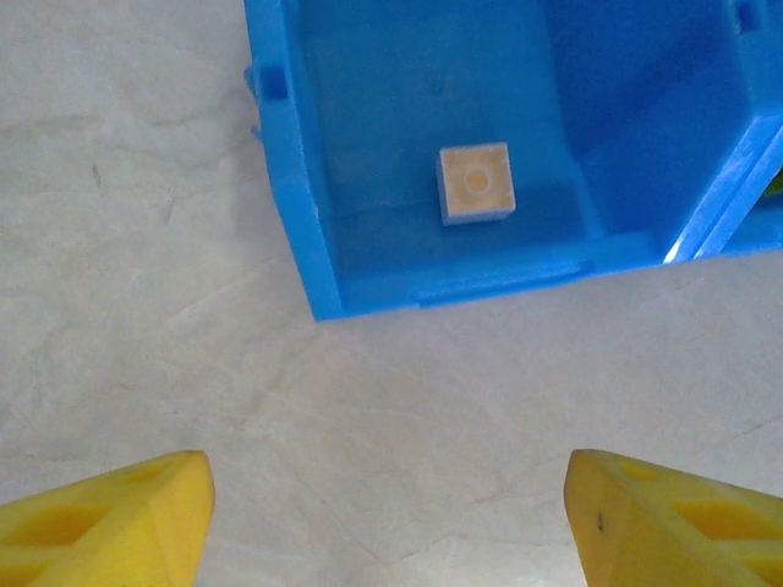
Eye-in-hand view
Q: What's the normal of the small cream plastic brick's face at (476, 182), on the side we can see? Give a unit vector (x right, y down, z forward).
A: [-0.01, -0.07, -1.00]
